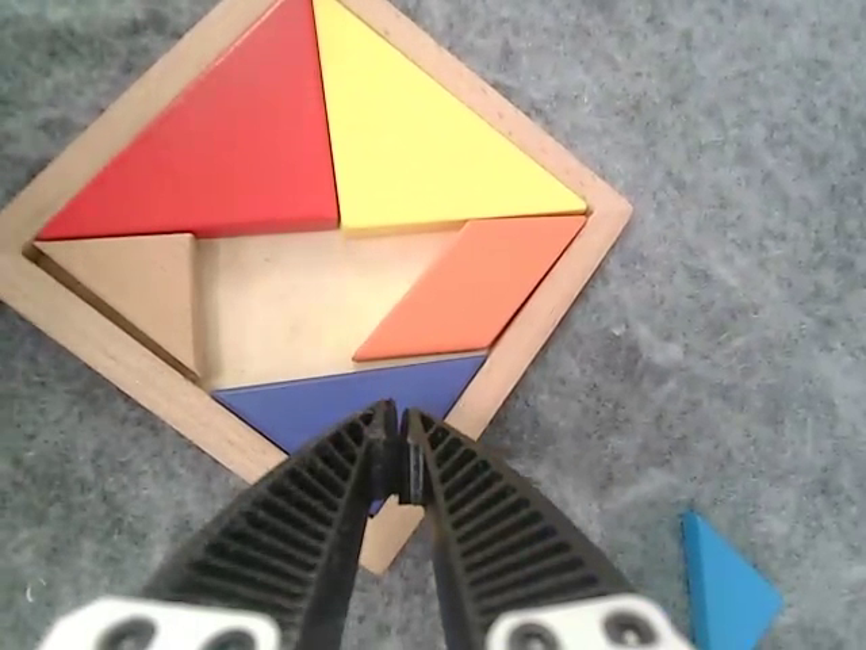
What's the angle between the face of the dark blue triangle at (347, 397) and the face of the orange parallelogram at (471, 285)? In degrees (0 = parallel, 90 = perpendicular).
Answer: 1°
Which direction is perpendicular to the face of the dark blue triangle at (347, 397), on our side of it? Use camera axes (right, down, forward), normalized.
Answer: [0.17, -0.18, -0.97]
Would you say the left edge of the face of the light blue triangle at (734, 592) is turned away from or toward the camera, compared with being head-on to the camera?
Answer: toward the camera
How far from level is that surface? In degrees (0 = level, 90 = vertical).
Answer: 2°
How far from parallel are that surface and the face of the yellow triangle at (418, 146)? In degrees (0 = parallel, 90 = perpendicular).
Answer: 2°
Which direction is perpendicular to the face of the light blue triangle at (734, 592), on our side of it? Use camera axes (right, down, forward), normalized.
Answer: [0.17, -0.17, -0.97]
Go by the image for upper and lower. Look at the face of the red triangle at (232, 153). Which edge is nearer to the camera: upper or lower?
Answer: the lower edge
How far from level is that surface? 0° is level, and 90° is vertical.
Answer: 0°
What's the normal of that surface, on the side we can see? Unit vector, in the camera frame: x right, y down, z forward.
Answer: [0.20, -0.17, -0.97]
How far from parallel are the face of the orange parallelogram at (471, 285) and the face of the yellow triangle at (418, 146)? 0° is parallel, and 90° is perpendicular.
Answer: 2°
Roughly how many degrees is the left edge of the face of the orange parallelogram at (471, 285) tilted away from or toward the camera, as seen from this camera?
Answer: toward the camera by 14°
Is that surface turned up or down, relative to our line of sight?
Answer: up
